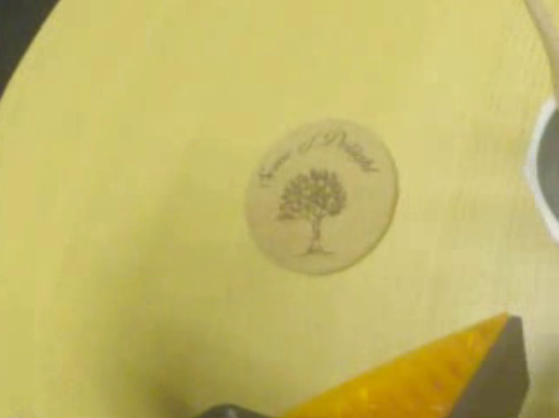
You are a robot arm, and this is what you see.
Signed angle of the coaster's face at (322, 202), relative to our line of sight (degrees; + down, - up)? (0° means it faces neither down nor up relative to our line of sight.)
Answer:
-21
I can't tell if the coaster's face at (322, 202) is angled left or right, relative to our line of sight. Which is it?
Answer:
Left.
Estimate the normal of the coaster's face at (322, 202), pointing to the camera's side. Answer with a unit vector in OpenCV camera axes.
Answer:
[-0.52, -0.32, -0.80]
